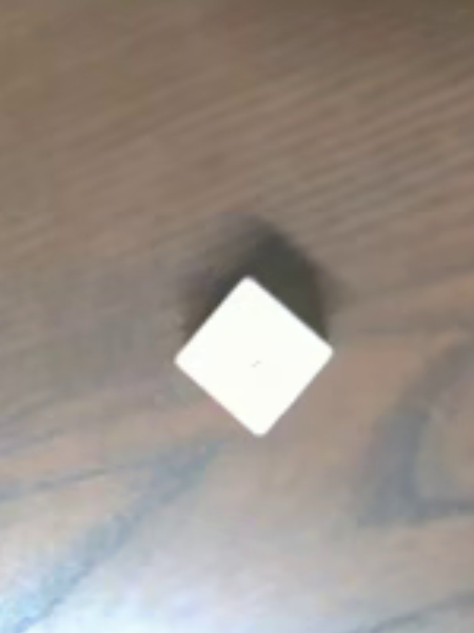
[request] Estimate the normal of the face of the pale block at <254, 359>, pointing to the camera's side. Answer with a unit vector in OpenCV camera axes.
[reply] (-0.01, 0.04, -1.00)
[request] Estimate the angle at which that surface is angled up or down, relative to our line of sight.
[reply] 5° down
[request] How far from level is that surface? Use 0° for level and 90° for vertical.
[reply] 2°
